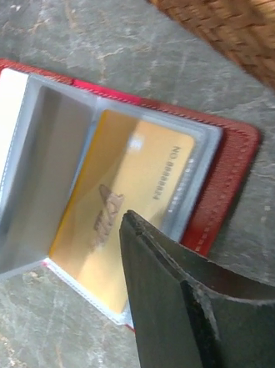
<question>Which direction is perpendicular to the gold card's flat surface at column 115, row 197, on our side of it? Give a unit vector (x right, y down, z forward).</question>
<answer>(-0.47, -0.04, -0.88)</answer>
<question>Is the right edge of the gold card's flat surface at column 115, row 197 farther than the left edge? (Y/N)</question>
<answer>N</answer>
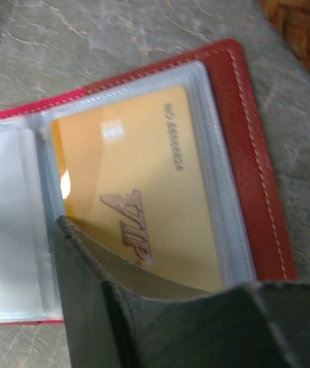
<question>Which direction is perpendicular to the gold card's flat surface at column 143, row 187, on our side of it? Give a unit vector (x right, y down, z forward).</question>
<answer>(-0.05, 0.08, -1.00)</answer>
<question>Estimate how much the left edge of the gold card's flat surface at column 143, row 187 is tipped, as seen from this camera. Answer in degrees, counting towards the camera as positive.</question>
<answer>-5</answer>
